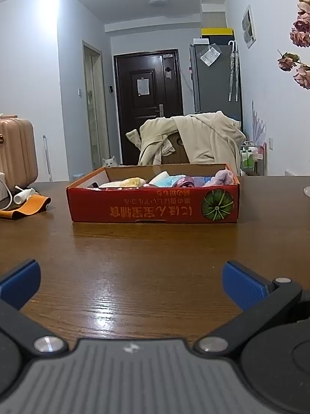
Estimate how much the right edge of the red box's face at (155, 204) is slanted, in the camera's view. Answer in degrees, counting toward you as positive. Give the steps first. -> Normal (right, down, forward): (-0.16, 0.36, -0.92)
Result: 10
